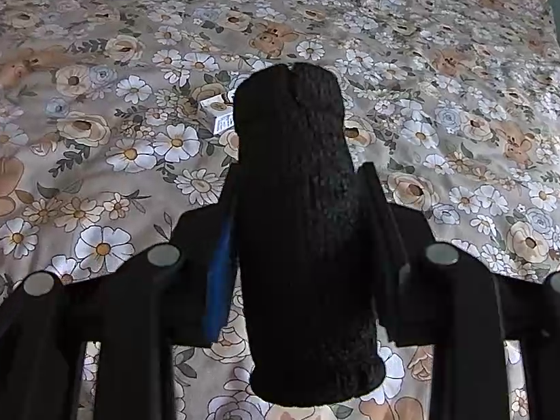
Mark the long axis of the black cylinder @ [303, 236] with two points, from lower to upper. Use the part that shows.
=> [323, 404] and [285, 64]
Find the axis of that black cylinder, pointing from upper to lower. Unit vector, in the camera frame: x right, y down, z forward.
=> (0.09, 0.99, -0.14)
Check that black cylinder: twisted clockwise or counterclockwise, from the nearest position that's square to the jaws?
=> CCW
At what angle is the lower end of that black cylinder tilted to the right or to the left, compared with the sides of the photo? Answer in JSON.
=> {"direction": "right", "degrees": 6}
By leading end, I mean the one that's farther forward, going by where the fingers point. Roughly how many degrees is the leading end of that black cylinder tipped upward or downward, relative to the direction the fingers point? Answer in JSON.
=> {"direction": "up", "degrees": 49}
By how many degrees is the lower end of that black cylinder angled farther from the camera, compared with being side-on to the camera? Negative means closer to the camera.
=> -5
